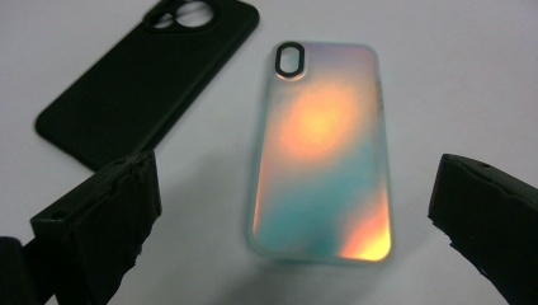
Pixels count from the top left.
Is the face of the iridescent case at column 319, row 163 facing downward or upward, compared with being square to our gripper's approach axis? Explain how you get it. Normal (right, down, forward): (-0.02, -0.43, -0.90)
Fingers: (0.00, -0.30, 0.95)
Result: upward
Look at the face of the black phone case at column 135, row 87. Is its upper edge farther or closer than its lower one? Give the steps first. Normal (right, down, forward): (-0.01, -0.42, -0.91)
Result: farther
